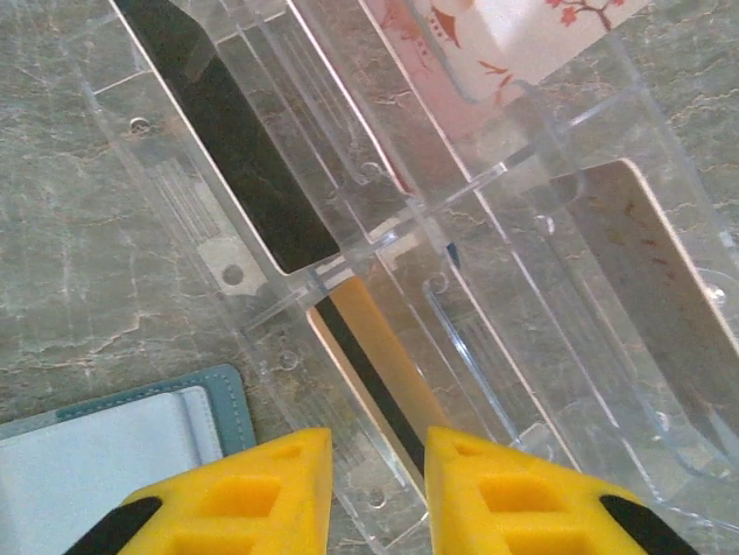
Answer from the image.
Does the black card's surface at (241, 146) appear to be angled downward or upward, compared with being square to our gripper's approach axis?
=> up
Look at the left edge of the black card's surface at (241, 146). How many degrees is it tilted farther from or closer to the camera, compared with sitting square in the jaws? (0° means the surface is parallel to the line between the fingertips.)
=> closer by 13 degrees
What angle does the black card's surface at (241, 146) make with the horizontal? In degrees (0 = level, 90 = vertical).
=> 1 degree
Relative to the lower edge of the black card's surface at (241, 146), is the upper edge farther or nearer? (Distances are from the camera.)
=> farther
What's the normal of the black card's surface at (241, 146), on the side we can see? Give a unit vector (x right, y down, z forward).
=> (0.20, -0.08, -0.98)
